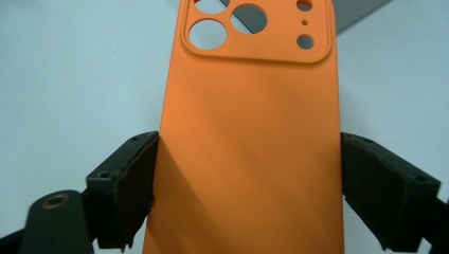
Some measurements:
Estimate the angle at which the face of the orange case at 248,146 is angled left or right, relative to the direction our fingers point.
2° left.
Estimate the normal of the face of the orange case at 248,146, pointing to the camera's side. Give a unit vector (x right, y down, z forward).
(-0.02, -0.19, -0.98)
